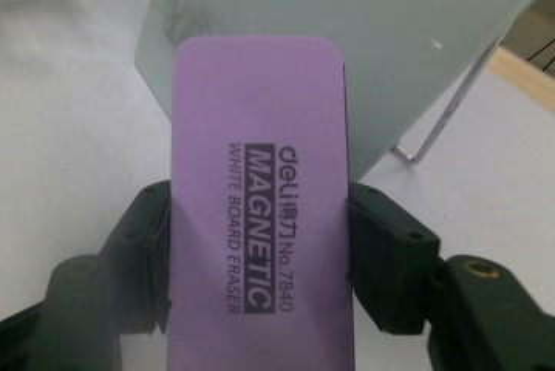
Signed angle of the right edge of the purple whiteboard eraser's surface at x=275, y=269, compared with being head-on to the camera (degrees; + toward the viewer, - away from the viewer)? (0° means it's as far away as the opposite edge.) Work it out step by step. Normal (right, down, forward): x=0.13, y=-0.04, z=-0.99
Result: -7
